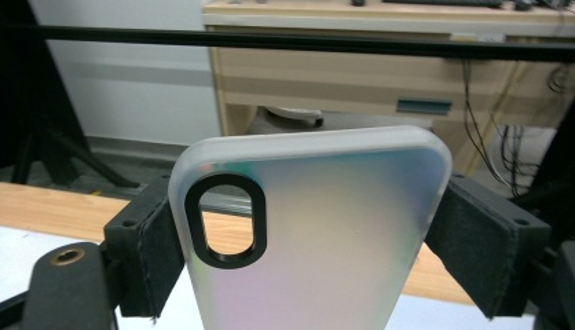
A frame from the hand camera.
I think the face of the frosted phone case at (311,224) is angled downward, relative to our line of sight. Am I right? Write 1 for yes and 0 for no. 1
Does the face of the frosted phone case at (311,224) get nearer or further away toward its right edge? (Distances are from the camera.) further away
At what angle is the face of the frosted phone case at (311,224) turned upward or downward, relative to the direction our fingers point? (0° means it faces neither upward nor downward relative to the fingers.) downward by 13 deg
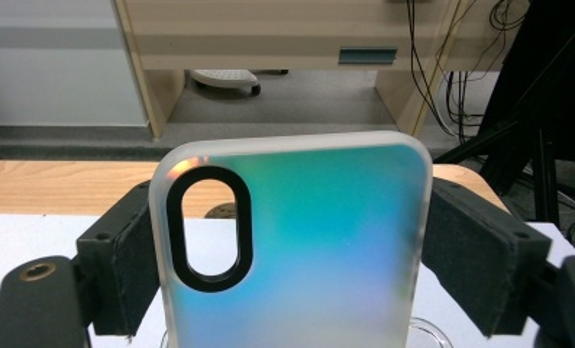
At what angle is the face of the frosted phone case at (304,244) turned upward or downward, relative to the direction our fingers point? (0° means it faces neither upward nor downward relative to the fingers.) upward by 1 deg
